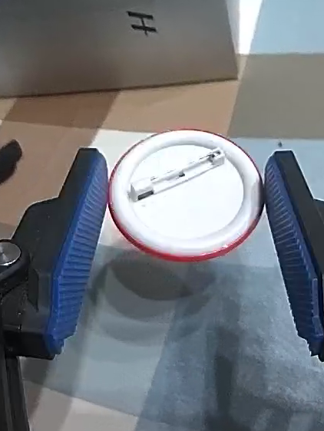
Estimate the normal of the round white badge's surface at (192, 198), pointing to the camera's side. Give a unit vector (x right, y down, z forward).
x=-0.08, y=-0.42, z=-0.90
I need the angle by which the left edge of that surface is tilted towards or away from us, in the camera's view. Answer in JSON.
{"direction": "away", "degrees": 2}
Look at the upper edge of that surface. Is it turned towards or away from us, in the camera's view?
away
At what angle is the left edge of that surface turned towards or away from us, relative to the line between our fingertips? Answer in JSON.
{"direction": "away", "degrees": 2}
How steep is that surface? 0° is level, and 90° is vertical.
13°
